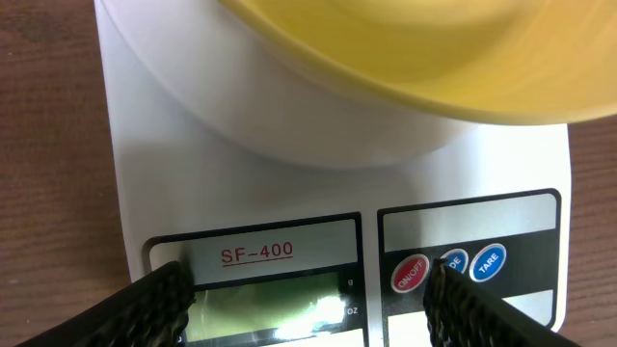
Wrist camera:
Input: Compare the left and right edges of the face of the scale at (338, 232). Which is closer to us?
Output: Left
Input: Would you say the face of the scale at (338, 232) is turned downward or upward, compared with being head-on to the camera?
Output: Down
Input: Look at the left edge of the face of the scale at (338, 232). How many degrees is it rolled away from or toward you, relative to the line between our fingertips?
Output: 7 degrees toward
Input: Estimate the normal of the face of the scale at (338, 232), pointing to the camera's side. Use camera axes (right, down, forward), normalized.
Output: x=0.12, y=0.11, z=-0.99
